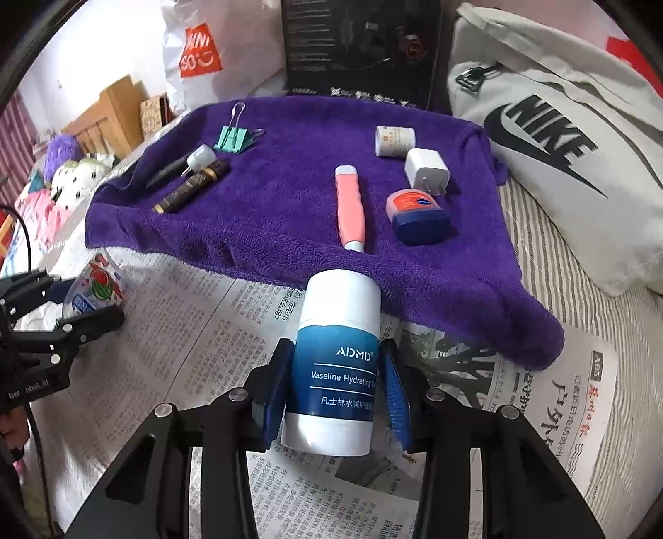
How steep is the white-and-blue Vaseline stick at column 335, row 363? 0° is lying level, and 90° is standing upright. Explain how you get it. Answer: Ends: upper column 345, row 270; lower column 324, row 454
Axis, lower to upper (right, down, forward): (0.12, -0.87, 0.48)
Up: (-0.03, -0.57, -0.82)
Result: 5 deg
